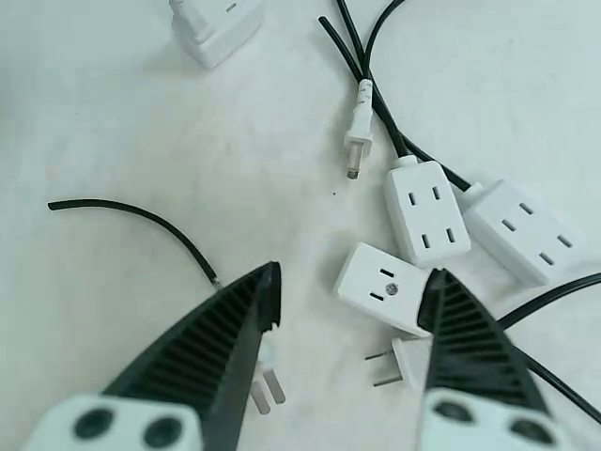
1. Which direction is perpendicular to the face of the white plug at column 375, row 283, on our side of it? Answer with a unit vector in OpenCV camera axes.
(-0.01, -0.23, -0.97)
